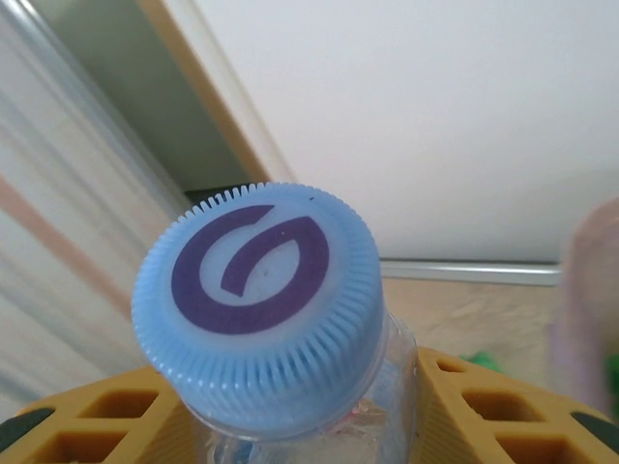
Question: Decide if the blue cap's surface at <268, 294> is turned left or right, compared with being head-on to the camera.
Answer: Left

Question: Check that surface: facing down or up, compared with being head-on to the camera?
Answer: Up

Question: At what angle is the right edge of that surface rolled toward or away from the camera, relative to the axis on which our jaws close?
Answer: 7 deg toward

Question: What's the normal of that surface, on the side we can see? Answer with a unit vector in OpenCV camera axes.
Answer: x=-0.13, y=-0.63, z=-0.77

